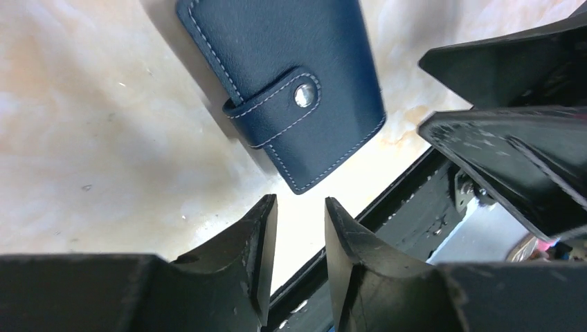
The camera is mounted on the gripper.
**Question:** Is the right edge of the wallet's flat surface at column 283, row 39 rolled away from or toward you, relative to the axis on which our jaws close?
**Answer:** away from me

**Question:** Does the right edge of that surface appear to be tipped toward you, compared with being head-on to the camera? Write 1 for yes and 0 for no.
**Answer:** 0

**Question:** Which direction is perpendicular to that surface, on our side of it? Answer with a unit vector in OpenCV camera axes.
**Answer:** x=0.55, y=0.36, z=-0.76

